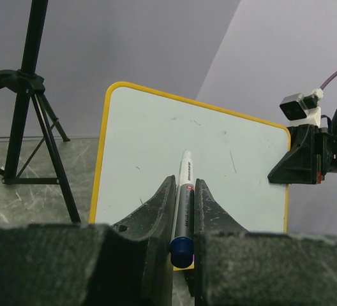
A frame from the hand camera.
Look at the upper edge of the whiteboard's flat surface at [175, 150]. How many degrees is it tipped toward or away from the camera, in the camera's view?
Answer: 4 deg away
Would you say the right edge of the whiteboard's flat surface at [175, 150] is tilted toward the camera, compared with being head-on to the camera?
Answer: no
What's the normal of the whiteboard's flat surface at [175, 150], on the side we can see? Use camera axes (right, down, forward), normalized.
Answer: [0.44, -0.05, -0.90]
